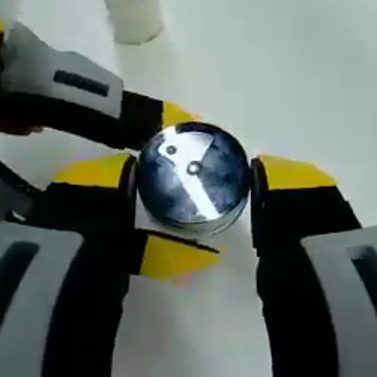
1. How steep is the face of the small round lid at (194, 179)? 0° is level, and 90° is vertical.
4 degrees
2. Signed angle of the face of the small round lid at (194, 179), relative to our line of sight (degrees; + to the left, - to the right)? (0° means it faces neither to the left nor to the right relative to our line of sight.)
0
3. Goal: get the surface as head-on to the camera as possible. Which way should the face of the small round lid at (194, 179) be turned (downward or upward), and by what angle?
turn it down by 14 degrees
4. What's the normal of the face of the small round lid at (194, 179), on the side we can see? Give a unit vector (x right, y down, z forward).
x=-0.01, y=-0.21, z=-0.98
